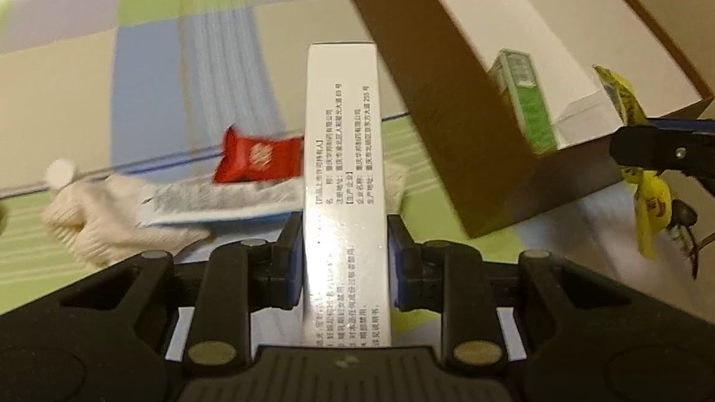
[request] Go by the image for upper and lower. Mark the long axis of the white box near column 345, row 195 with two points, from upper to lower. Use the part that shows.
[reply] column 345, row 42 and column 346, row 347
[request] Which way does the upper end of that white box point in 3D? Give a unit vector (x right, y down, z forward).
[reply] x=-0.01, y=-0.96, z=0.27
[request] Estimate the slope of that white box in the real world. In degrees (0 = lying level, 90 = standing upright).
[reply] 12°
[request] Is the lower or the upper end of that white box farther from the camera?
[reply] the upper end
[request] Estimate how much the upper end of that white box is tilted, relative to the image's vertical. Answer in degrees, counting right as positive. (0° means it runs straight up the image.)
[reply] 0
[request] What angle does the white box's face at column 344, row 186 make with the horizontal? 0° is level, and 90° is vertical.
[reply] 14°
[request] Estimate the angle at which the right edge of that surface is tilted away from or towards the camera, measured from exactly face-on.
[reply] 0°
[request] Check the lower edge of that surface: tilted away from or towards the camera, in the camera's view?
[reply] towards the camera
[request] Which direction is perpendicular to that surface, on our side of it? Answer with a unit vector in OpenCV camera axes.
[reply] x=0.03, y=-0.27, z=-0.96
